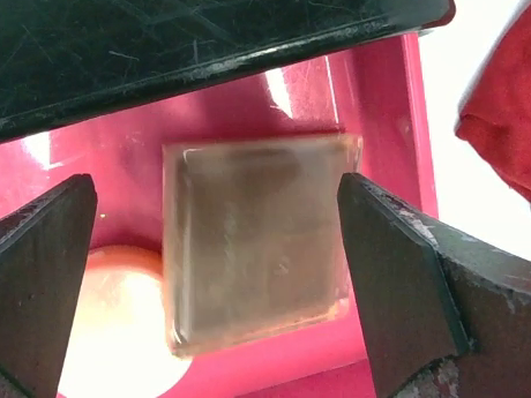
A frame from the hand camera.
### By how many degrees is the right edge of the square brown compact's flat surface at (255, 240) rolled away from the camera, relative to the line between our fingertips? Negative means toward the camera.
14

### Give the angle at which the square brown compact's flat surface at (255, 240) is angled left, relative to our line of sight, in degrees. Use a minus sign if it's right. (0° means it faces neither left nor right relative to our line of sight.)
-19

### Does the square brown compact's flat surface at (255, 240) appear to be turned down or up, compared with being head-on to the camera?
down

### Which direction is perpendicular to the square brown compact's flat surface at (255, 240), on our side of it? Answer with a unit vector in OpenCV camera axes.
x=0.33, y=0.24, z=-0.91

